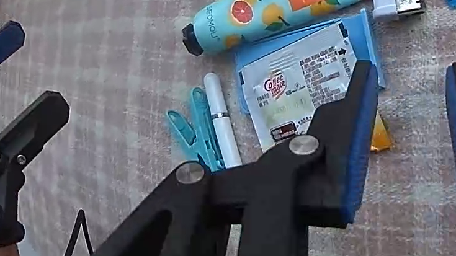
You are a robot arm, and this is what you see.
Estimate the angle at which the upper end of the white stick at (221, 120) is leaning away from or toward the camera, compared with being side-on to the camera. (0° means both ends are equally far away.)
Away by 10°

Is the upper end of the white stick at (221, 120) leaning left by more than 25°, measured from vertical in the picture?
No

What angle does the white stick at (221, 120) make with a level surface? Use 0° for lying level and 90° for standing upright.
1°

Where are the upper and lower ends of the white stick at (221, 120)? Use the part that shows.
(209, 72) and (234, 166)

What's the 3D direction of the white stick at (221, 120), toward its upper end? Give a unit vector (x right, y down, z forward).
[-0.23, -0.96, 0.15]

